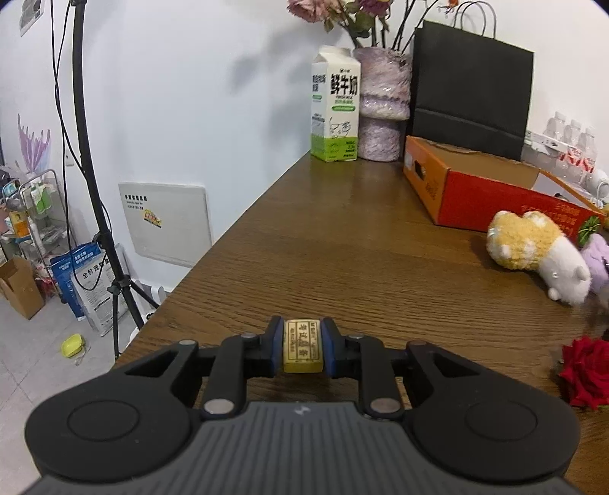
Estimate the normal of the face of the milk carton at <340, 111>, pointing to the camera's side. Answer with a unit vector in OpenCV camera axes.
x=0.38, y=0.49, z=-0.78
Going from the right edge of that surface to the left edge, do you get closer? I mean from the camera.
Yes
